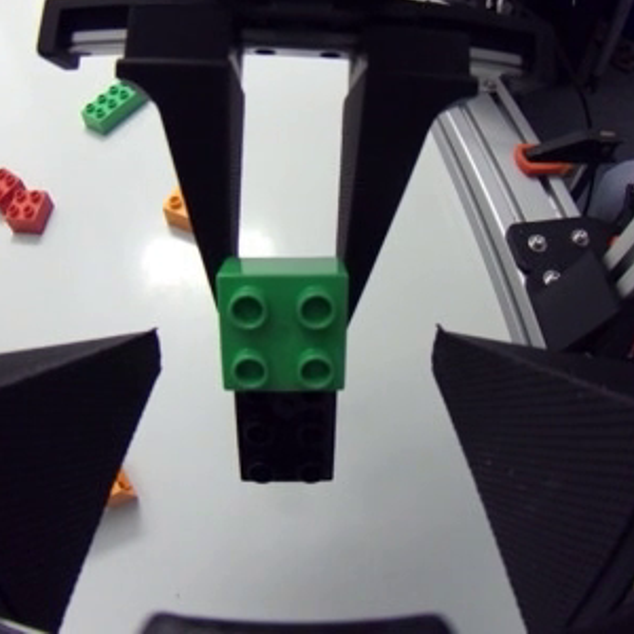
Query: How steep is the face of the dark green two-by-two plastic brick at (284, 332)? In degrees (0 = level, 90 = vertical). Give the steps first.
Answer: Normal (right, down, forward): [0.05, 0.28, -0.96]
Up: [0.05, -0.44, -0.90]
Result: 42 degrees
